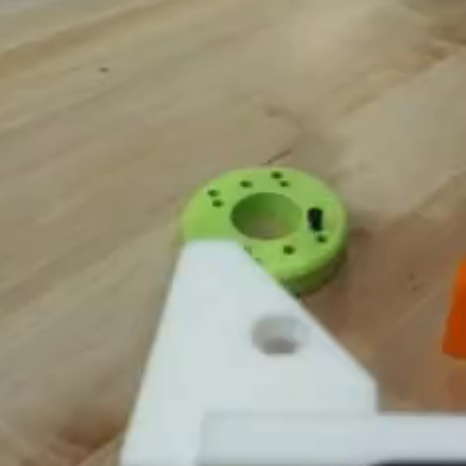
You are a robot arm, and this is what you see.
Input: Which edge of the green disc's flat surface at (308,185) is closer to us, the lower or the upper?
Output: lower
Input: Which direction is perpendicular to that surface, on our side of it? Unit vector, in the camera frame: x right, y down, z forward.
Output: x=-0.04, y=-0.72, z=-0.69
